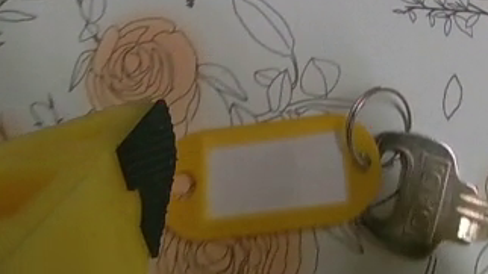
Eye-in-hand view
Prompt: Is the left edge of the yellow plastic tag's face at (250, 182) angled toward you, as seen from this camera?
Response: No.

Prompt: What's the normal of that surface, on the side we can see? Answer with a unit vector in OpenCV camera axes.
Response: x=-0.15, y=-0.04, z=-0.99

